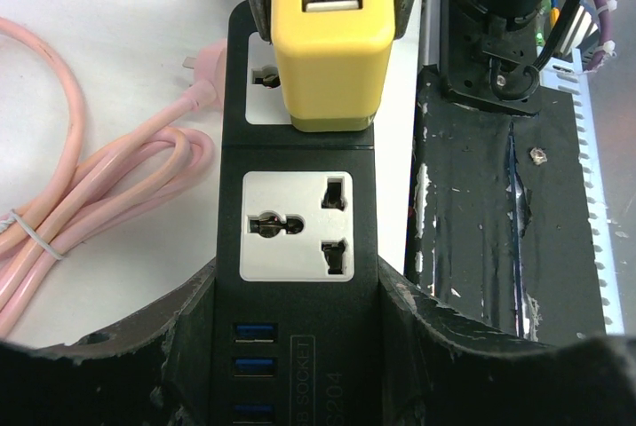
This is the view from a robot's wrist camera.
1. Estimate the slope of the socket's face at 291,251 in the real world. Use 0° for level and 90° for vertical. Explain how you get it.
Normal (right, down, forward): x=0.02, y=-0.23, z=-0.97
Up: x=0.21, y=-0.34, z=-0.92
Result: 13 degrees
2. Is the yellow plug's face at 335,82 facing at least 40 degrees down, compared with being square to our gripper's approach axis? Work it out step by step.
Normal (right, down, forward): x=-0.01, y=0.97, z=-0.24
Fingers: x=-0.03, y=-0.77, z=0.64
Result: No
